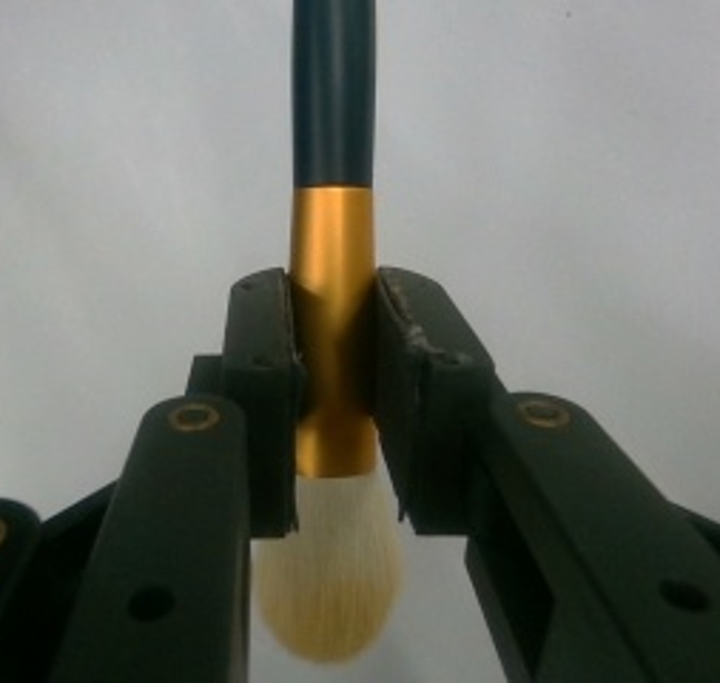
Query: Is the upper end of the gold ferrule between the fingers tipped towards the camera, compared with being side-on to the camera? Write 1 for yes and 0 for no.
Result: 1
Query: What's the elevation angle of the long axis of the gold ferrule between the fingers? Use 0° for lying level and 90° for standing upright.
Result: 29°
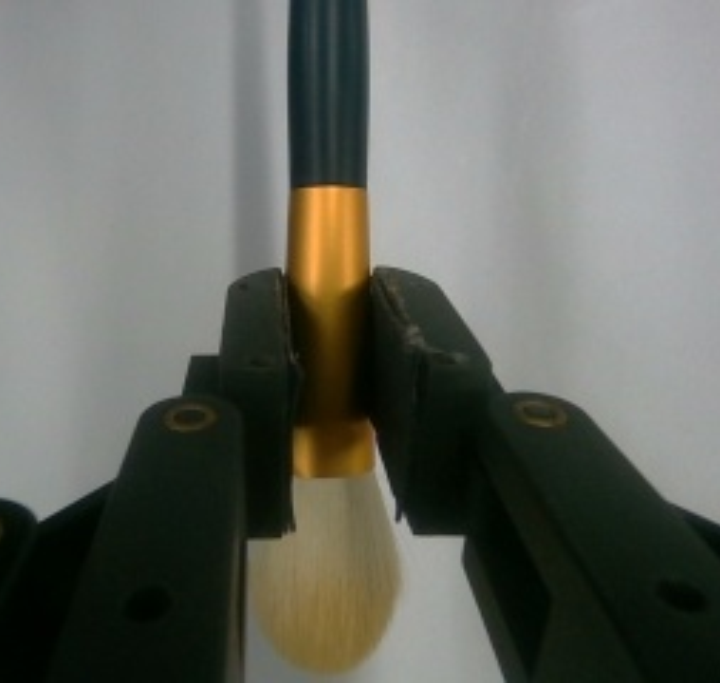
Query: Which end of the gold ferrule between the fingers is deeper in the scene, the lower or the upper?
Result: The lower end
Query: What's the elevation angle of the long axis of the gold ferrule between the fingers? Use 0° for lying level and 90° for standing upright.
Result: 20°
